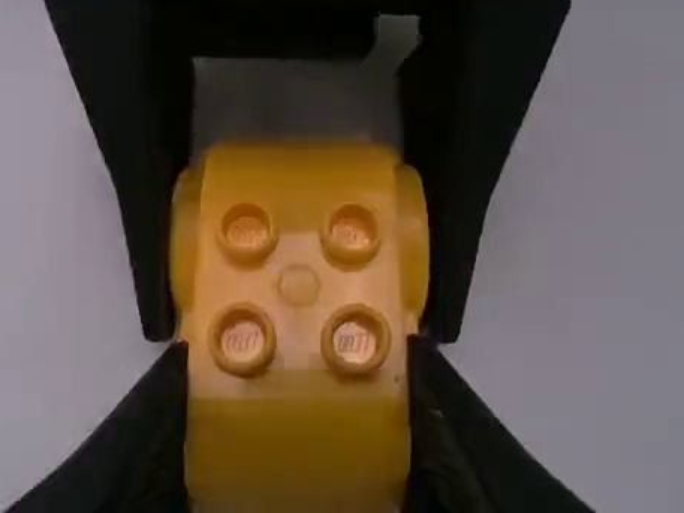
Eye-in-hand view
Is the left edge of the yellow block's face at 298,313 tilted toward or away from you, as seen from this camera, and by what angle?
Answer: toward by 1°
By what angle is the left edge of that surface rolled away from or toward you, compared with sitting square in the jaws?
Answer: toward by 1°
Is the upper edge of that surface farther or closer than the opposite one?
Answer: farther
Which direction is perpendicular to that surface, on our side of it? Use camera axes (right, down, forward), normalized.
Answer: [0.08, -0.34, -0.94]
